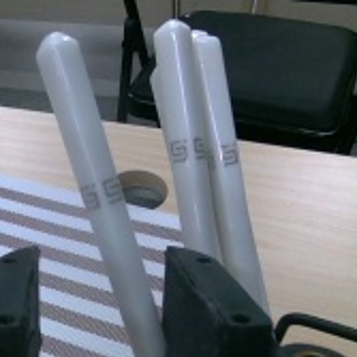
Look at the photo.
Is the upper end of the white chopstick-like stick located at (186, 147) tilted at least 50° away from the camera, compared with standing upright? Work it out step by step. Ends: upper (165, 22); lower (205, 261)
Axis, lower to upper (right, down, forward): (-0.18, -0.98, -0.06)
Up: (0.07, -0.76, -0.65)
Result: No.
